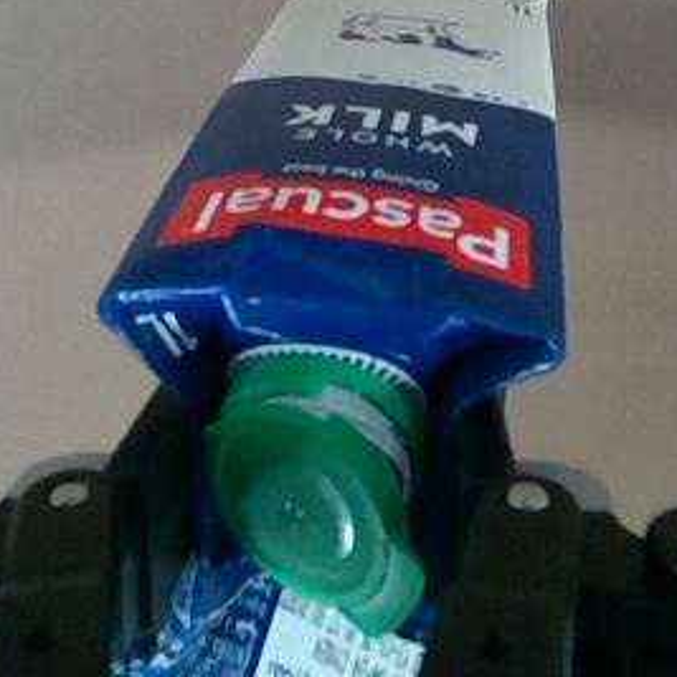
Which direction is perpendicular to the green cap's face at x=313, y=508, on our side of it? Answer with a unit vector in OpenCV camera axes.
(-0.42, 0.43, -0.80)
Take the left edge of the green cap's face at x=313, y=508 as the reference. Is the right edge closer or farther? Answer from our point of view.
closer
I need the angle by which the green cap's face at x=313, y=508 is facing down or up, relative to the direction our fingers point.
down by 7°
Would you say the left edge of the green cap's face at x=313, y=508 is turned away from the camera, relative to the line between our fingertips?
yep
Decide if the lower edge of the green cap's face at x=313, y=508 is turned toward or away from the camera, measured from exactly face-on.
away from the camera
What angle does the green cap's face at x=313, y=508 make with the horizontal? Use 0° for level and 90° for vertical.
22°
